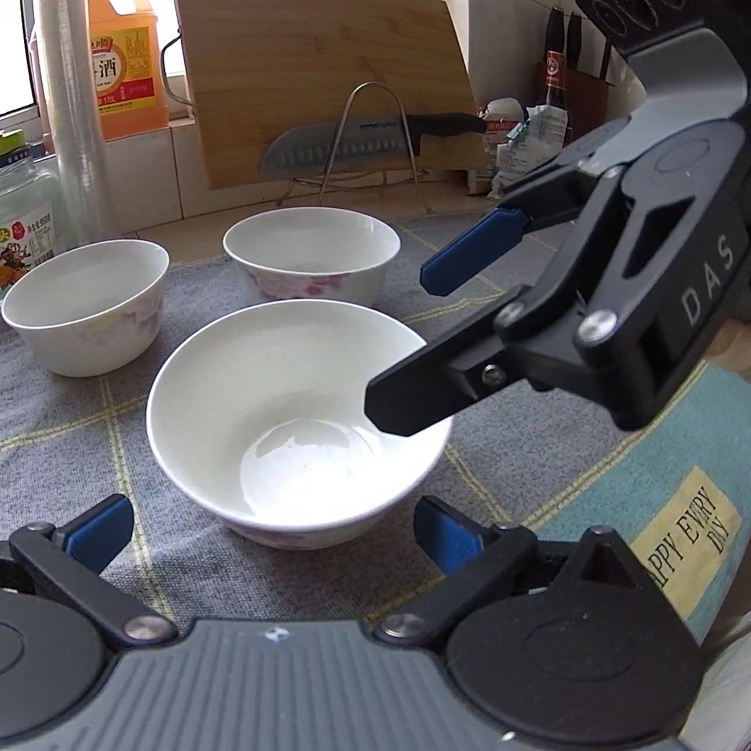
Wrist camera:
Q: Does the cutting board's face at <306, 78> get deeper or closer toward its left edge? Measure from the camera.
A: Closer
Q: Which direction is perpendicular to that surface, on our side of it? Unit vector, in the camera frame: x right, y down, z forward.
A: x=0.55, y=0.23, z=-0.80
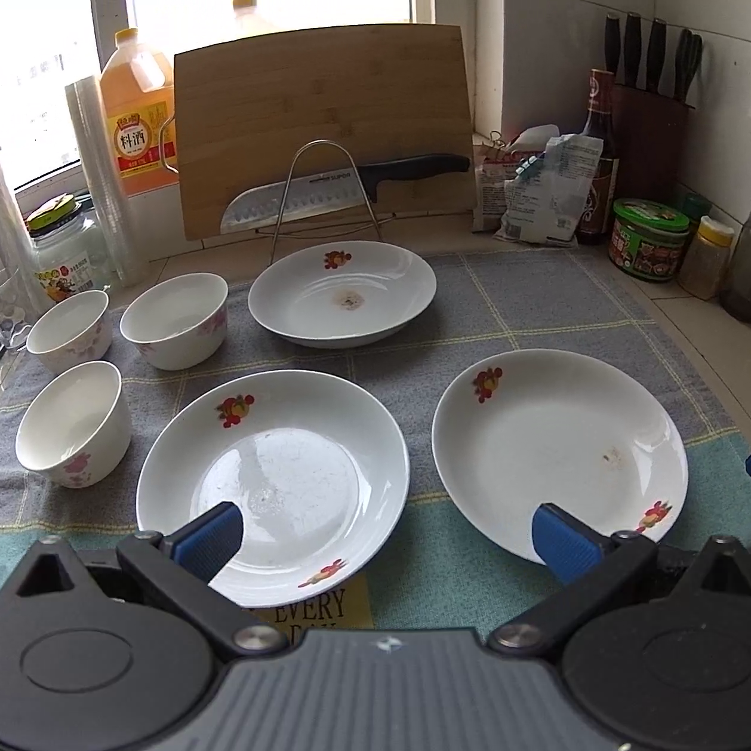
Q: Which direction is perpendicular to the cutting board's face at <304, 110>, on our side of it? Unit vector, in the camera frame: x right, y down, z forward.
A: x=0.11, y=0.34, z=-0.94
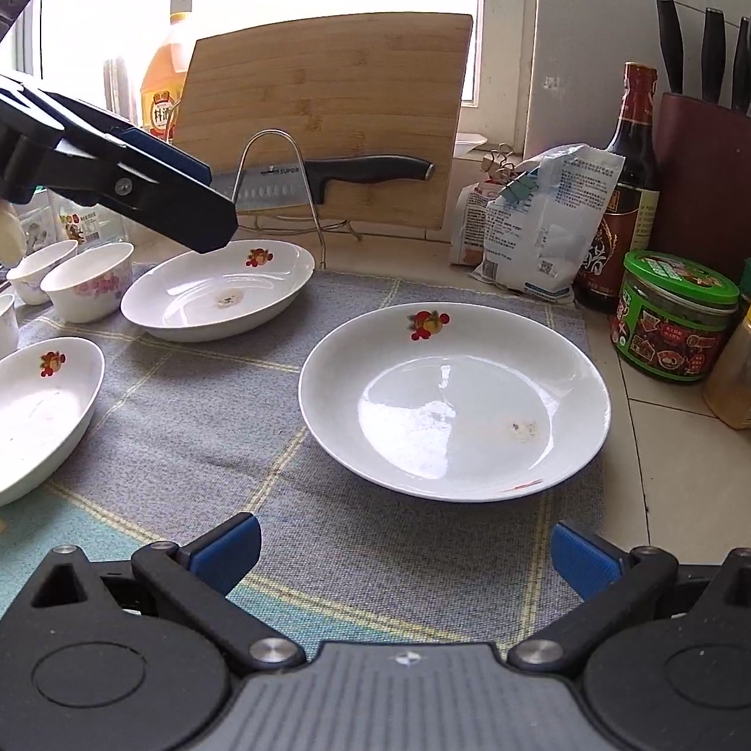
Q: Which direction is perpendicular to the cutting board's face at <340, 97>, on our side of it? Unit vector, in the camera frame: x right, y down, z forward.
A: x=-0.29, y=0.22, z=-0.93
